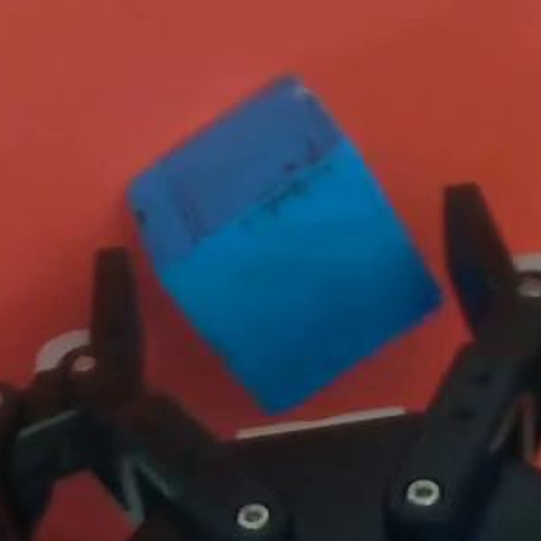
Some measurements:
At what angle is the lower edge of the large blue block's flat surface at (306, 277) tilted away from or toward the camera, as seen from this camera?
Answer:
29 degrees away from the camera.
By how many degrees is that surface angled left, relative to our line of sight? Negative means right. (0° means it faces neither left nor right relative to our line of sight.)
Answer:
-14
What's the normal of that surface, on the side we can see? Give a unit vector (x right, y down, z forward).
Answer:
[0.19, 0.47, -0.86]
